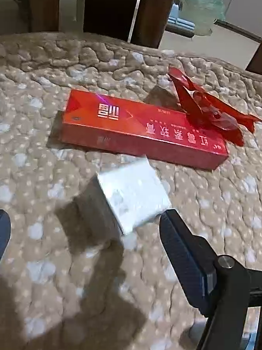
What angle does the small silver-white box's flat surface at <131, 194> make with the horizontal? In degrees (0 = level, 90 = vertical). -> 11 degrees
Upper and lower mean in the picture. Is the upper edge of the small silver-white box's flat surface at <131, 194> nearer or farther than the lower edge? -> farther
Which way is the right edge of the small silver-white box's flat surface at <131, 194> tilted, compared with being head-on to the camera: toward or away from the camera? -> away from the camera
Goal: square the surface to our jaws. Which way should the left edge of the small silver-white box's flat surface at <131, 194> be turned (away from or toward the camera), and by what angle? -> turn it 13 degrees away from the camera
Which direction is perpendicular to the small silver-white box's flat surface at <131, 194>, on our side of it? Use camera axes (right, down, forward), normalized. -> x=0.40, y=-0.40, z=-0.83
